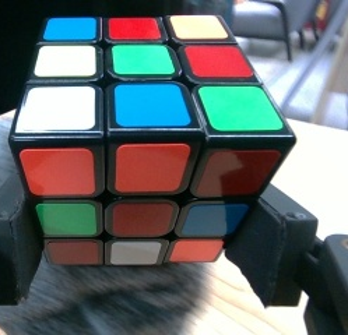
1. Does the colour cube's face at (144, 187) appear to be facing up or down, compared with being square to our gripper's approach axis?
down
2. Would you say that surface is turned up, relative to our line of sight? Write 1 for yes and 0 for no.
0
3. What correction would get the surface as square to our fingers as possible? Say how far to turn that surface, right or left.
turn it 1° left
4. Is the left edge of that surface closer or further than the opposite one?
closer
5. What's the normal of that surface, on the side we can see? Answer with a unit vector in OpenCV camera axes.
x=0.16, y=0.72, z=-0.67
